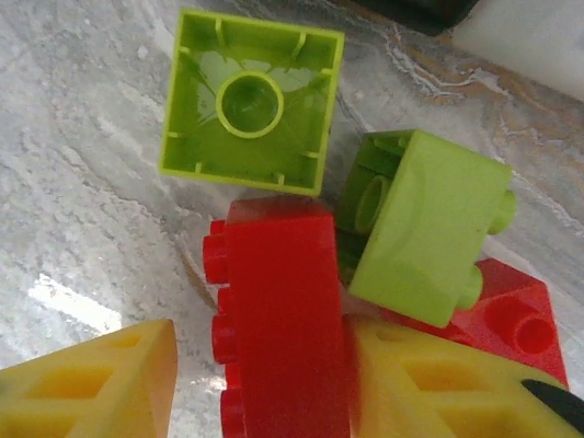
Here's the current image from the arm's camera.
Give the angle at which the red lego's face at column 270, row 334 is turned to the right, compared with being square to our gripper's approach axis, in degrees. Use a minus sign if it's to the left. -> 1
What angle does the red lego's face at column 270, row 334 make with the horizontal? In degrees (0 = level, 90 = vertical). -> 7°
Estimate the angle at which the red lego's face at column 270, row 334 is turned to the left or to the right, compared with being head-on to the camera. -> 3° to the right
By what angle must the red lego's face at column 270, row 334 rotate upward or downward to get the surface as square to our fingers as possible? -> turn it 28° downward
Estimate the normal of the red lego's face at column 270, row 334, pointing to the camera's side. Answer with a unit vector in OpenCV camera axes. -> (0.09, 0.05, -0.99)
